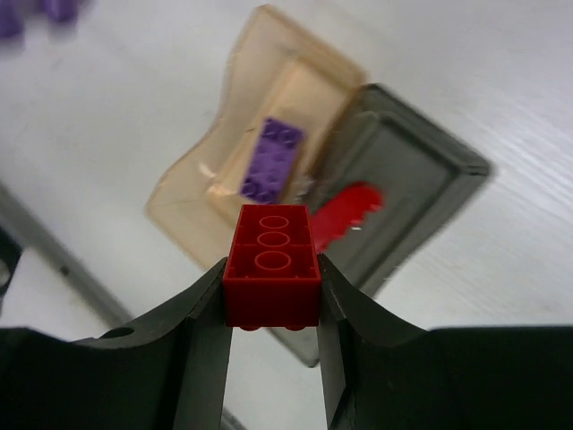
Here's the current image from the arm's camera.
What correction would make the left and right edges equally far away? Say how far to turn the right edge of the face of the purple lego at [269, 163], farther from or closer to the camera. Turn it farther from the camera by 24 deg
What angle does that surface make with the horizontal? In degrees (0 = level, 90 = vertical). 1 deg
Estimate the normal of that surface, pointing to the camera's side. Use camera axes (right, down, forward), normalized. [-0.37, 0.12, -0.92]
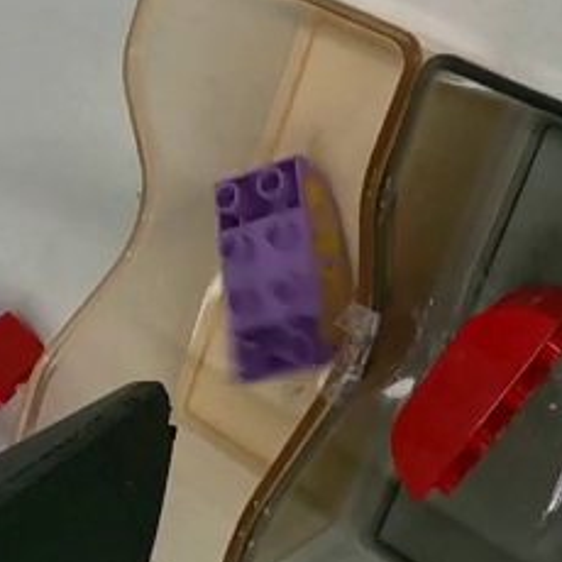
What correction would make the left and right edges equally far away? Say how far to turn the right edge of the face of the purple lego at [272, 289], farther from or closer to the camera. Turn it farther from the camera by 38 deg
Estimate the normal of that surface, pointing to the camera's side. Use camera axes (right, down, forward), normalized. [-0.61, 0.09, -0.79]
